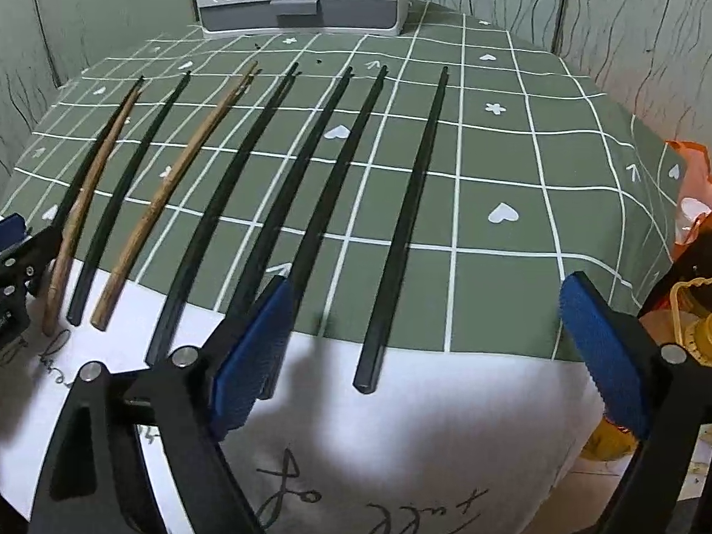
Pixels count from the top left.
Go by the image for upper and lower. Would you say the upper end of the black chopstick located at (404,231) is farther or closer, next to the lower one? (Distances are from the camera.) farther
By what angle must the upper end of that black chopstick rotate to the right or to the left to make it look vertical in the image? turn it left by 14 degrees
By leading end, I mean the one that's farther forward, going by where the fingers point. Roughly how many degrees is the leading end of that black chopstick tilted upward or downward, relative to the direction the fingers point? up by 28 degrees
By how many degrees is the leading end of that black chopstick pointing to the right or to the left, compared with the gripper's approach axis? right by 10 degrees
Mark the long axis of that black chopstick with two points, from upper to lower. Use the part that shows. (447,67) and (362,393)
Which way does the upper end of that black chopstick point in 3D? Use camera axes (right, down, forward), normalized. (0.27, -0.81, 0.52)
